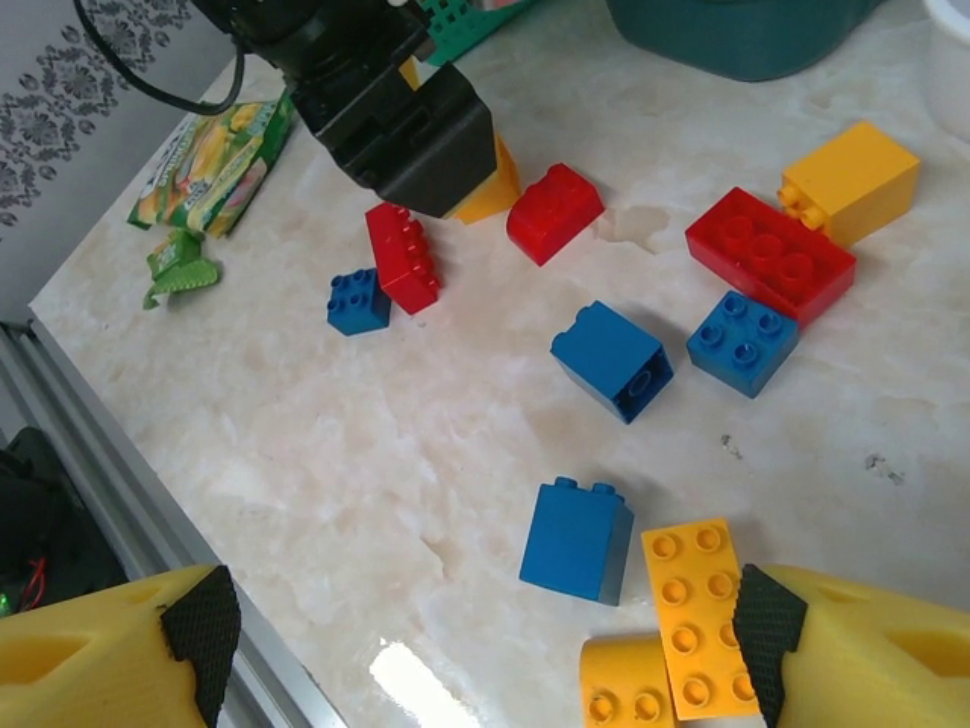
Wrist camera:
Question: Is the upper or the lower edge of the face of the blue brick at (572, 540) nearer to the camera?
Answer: the lower edge

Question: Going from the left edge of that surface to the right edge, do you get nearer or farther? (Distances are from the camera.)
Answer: nearer

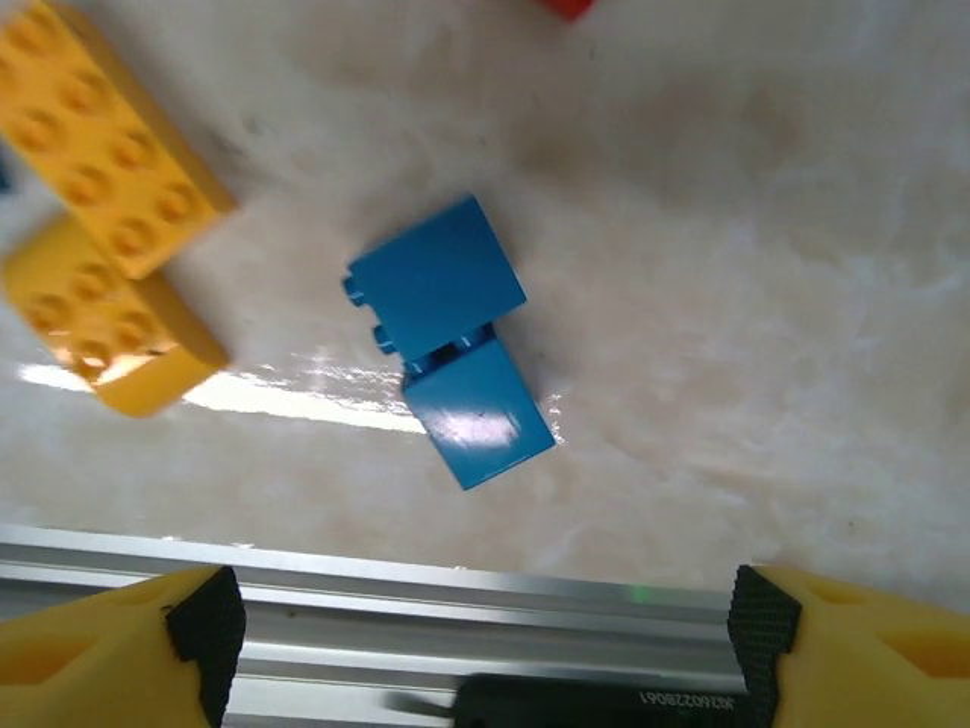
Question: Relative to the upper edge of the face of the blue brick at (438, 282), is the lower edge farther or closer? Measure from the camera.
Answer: farther

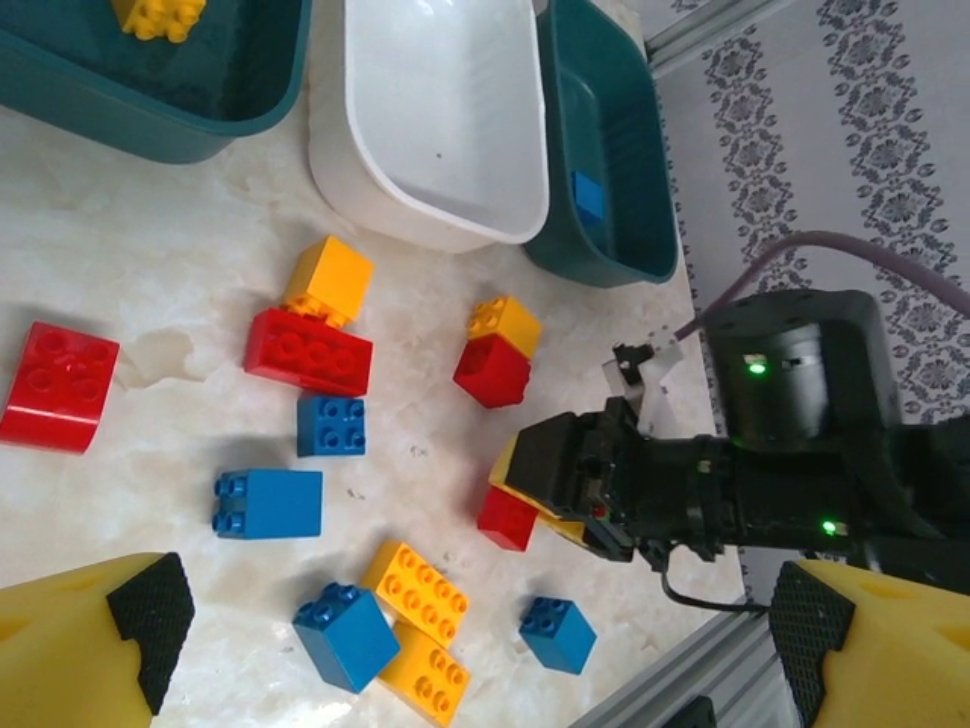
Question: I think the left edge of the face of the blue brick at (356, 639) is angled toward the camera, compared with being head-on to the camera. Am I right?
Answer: yes

